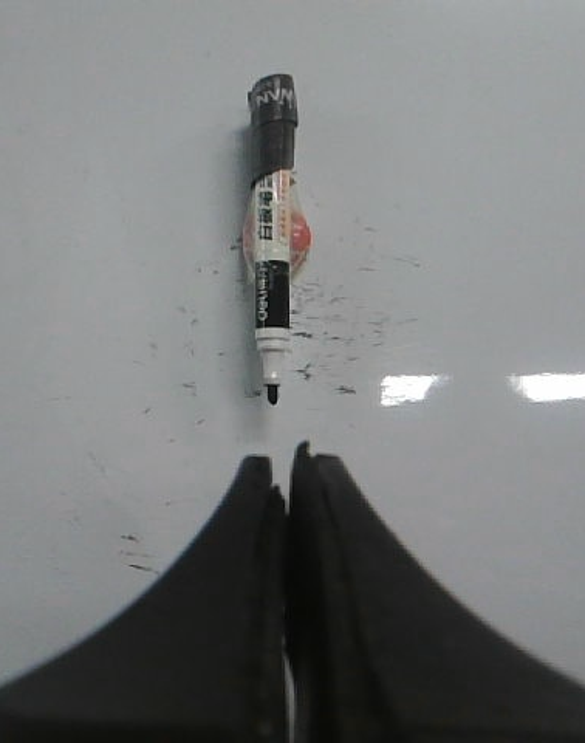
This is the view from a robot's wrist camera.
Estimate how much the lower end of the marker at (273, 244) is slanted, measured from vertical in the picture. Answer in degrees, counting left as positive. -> 0
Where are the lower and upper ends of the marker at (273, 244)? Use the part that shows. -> (272, 403) and (273, 74)
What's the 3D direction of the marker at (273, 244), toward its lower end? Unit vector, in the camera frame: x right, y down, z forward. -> x=0.00, y=1.00, z=-0.05
